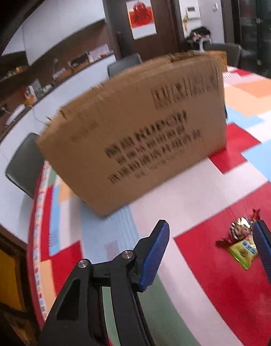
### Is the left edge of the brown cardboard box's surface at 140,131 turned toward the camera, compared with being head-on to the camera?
Yes.

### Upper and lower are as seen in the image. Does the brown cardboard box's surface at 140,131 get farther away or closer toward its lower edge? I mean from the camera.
Farther away.

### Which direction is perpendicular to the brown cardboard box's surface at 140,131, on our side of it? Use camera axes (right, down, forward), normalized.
x=0.25, y=0.59, z=-0.77

